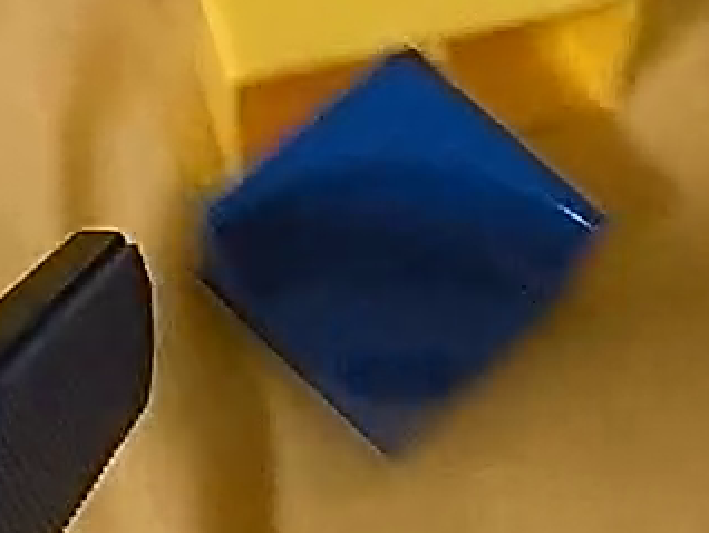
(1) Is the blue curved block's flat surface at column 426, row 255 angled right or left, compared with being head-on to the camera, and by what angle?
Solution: Right by 5 degrees
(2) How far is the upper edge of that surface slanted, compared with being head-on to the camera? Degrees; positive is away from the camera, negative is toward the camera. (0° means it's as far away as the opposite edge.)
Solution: -3
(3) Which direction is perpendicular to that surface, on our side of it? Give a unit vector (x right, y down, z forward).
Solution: [0.05, 0.07, -1.00]
